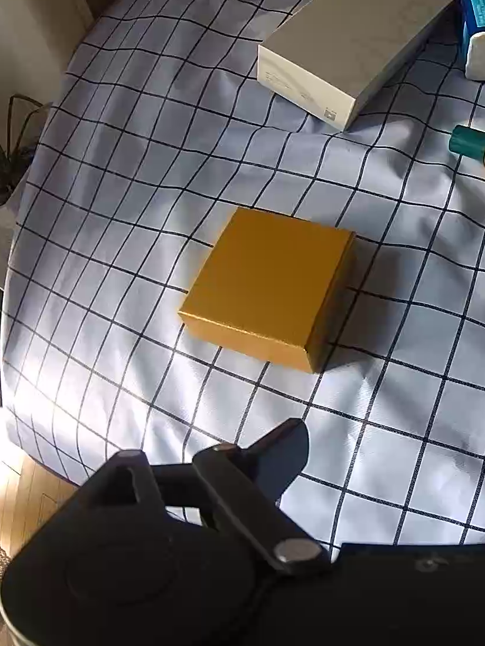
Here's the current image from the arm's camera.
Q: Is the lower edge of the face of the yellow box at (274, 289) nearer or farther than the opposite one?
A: Nearer
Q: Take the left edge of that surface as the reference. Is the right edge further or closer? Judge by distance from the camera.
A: Closer
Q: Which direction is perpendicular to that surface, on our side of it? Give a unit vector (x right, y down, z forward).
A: [-0.26, -0.45, -0.86]
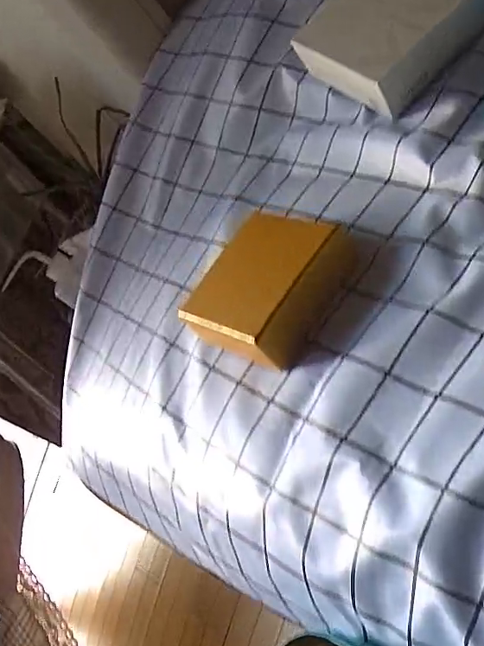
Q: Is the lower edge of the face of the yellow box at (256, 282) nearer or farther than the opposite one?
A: Nearer
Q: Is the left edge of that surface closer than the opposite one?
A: No
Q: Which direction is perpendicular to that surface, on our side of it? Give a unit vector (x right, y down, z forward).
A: [-0.57, -0.53, -0.63]
